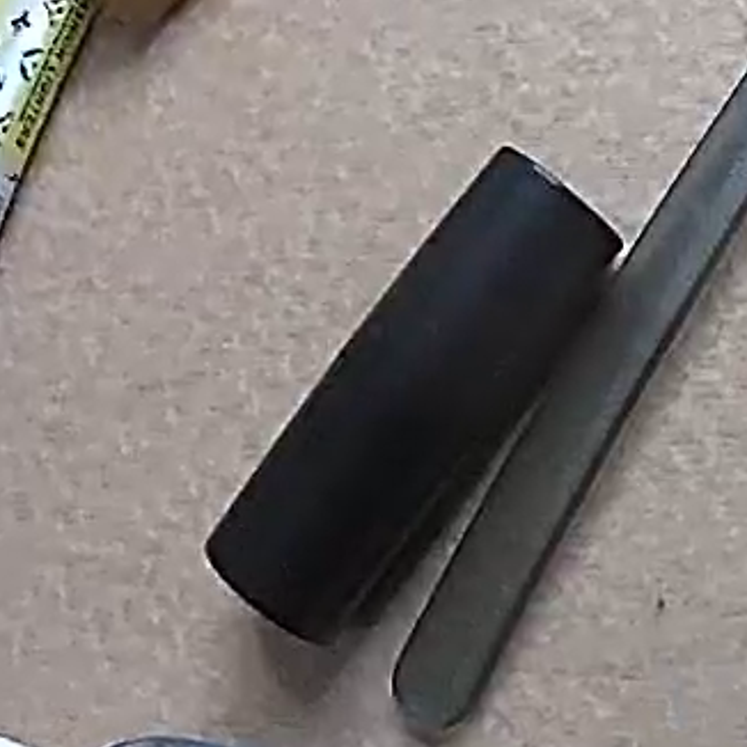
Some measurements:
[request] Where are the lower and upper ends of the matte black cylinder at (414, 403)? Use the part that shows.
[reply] (261, 617) and (576, 195)
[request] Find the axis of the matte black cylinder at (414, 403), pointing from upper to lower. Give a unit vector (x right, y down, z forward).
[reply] (-0.61, 0.78, 0.12)
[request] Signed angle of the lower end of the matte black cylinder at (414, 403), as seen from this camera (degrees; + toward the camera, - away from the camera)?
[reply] -7
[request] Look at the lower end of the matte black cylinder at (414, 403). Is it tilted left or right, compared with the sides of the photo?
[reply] Left
